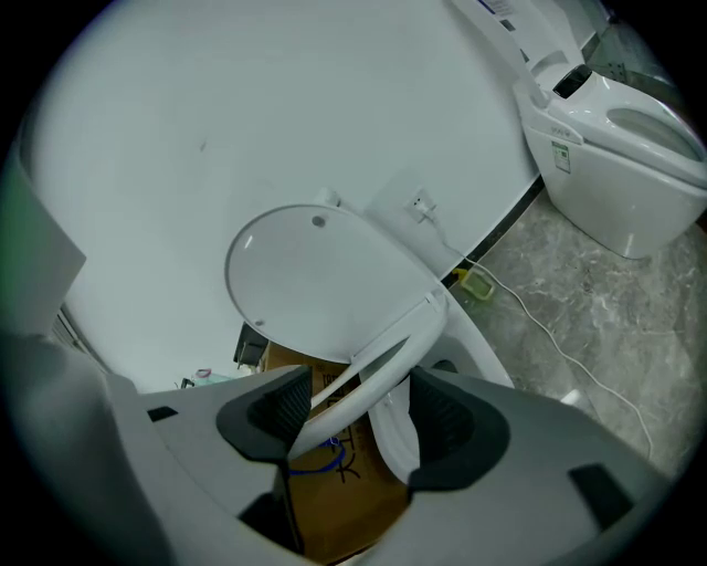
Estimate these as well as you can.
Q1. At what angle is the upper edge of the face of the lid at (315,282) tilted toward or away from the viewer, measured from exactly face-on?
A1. 36° toward

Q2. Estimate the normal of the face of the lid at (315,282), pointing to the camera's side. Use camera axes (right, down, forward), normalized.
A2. [0.10, 0.59, -0.80]

